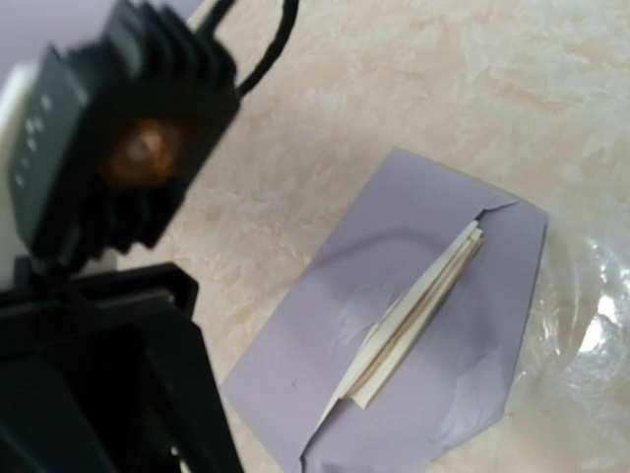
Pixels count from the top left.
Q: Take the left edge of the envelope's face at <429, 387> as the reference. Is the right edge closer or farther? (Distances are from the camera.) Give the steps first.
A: Normal (right, down, forward): (-0.50, -0.40, -0.77)
Result: closer
